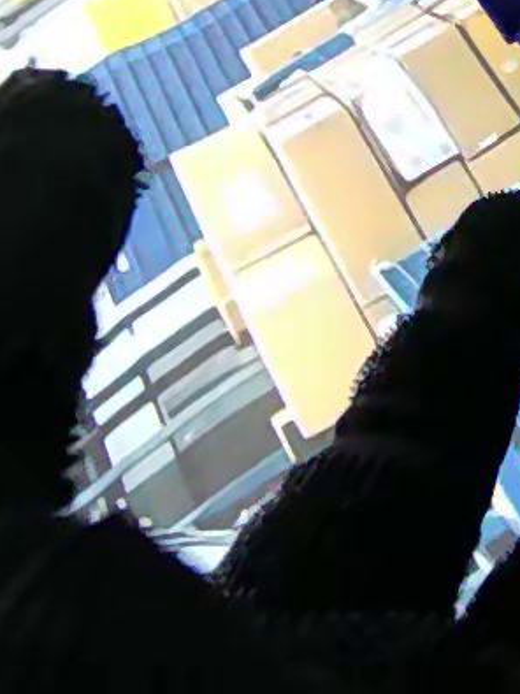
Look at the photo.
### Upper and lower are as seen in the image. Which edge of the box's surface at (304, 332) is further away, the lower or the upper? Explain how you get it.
Normal (right, down, forward): [-0.36, -0.26, -0.89]
Result: the upper edge

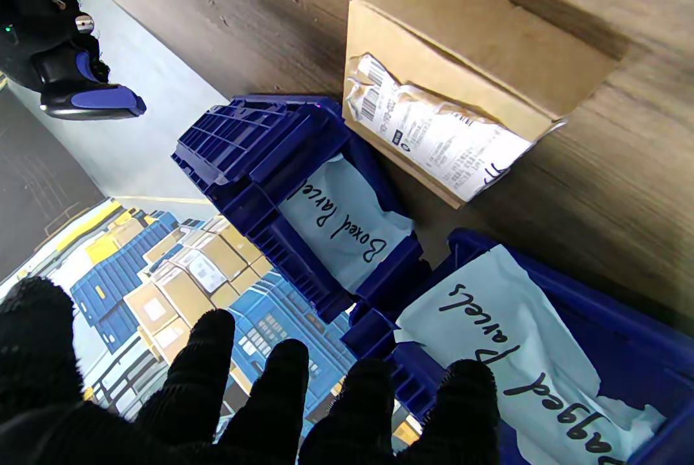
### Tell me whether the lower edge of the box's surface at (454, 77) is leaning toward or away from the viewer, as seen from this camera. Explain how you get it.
Normal (right, down, forward): [-0.69, 0.69, -0.23]
Result: away from the viewer

